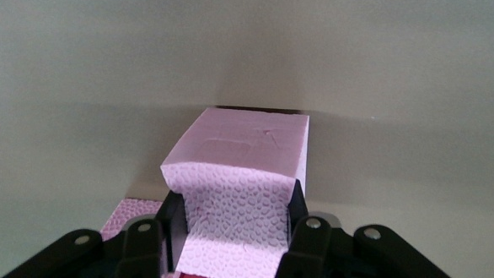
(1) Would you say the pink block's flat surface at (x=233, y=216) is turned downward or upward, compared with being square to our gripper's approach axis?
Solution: Downward.
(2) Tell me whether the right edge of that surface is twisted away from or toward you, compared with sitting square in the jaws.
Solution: Toward me.
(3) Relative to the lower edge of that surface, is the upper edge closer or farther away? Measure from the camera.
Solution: Closer.
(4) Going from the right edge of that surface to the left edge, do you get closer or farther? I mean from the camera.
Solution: Farther.
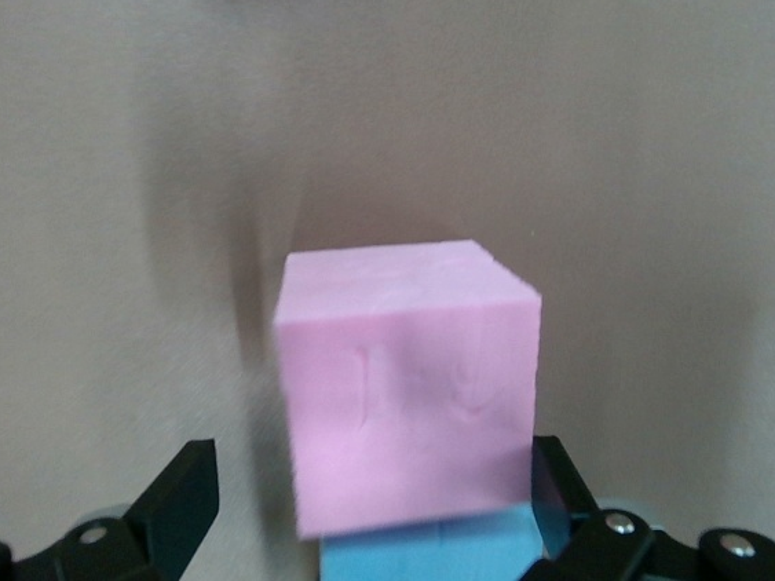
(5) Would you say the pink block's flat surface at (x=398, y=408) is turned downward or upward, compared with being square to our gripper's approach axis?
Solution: Downward.
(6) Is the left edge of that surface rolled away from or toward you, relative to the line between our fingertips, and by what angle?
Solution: Toward me by 9°.
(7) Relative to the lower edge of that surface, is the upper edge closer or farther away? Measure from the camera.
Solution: Closer.
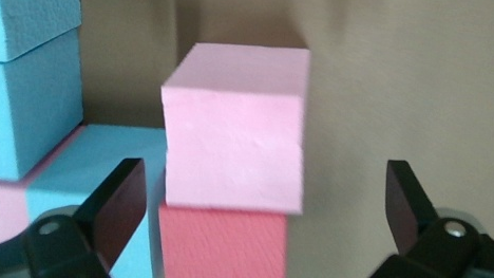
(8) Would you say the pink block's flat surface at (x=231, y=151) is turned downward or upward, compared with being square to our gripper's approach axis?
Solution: Downward.
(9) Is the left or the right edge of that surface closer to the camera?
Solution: The right edge.
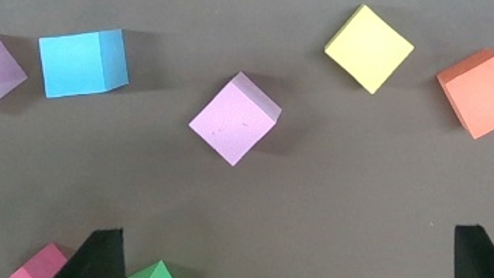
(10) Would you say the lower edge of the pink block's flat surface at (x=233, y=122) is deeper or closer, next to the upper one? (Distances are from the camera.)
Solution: Deeper.
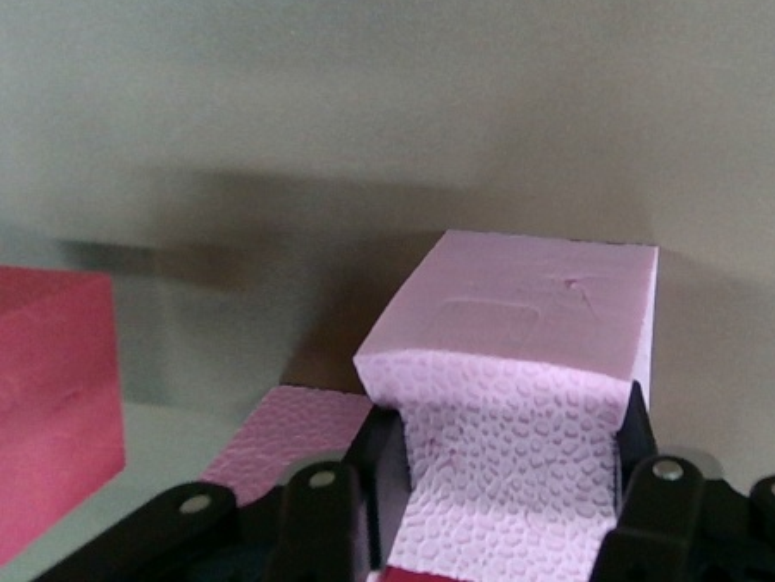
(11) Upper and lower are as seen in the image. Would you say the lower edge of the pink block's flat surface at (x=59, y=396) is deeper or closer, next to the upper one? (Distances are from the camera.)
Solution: Deeper.
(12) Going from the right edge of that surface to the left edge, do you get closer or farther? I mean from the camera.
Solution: Closer.
